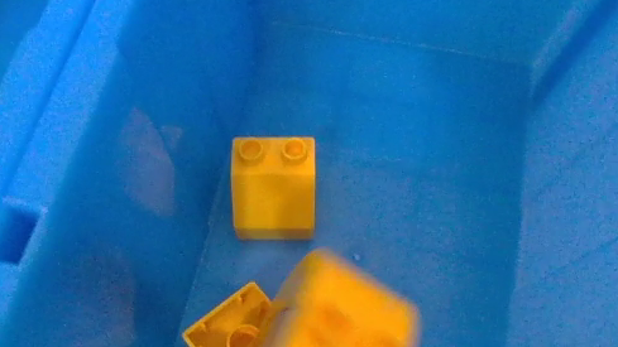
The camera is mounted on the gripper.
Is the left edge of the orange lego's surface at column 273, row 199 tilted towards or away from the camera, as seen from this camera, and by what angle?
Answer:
towards by 2 degrees
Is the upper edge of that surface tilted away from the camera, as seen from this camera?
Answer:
no
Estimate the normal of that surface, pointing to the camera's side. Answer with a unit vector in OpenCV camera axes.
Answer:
(0.10, 0.31, -0.95)
